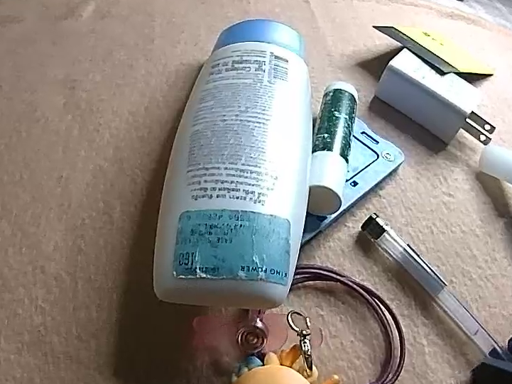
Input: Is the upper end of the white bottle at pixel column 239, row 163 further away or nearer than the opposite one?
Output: Further away.
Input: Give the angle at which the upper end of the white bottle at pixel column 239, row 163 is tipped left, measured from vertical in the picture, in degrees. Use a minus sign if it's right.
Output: -8
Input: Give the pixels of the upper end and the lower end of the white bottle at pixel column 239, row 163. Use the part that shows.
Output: column 262, row 19 and column 219, row 309
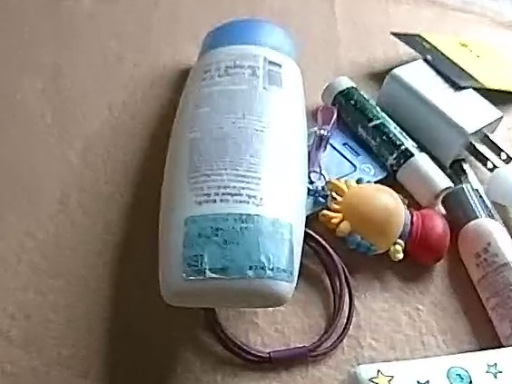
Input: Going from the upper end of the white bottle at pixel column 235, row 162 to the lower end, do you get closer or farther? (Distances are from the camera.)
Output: Closer.
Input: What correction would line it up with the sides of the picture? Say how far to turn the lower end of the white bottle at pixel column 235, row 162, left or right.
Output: Turn it 3° right.
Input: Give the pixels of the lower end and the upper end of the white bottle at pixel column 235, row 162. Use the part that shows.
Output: column 230, row 308 and column 245, row 18
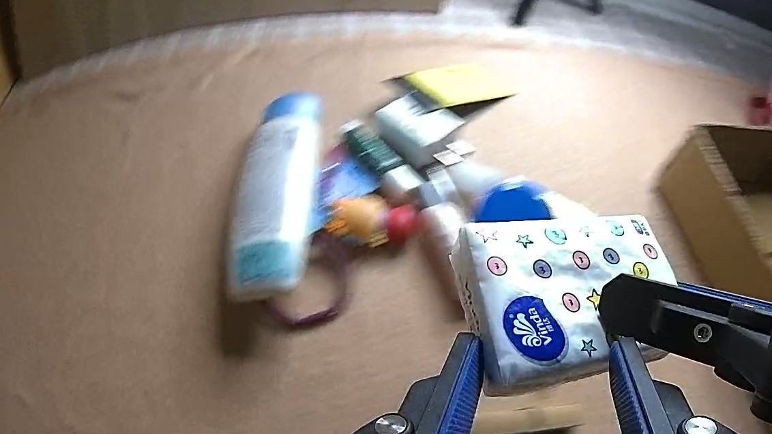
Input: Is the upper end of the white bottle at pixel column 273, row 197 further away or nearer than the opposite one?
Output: Further away.
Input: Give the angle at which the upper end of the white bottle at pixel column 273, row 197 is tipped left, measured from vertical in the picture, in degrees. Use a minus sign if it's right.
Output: -9
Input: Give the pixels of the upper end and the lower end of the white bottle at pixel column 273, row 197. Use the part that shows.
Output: column 296, row 91 and column 263, row 306
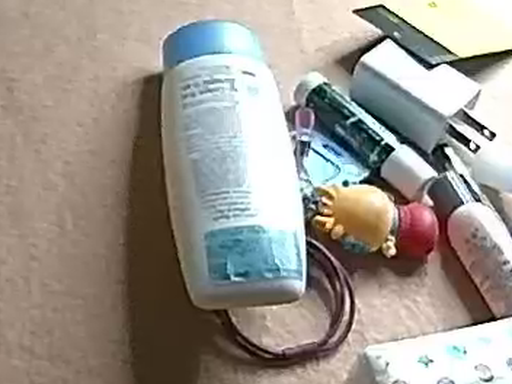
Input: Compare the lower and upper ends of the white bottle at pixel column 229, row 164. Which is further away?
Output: The upper end.
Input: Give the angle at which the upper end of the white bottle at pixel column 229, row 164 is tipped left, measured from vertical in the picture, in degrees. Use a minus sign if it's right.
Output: 11
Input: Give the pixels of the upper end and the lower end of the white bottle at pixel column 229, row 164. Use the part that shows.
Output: column 201, row 21 and column 255, row 308
